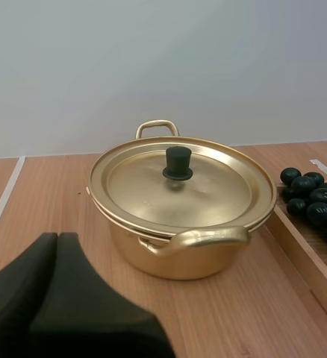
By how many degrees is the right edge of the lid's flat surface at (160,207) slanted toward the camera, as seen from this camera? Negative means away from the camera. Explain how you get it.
Normal (right, down, forward): [0.06, -0.85, -0.52]
Result: -6

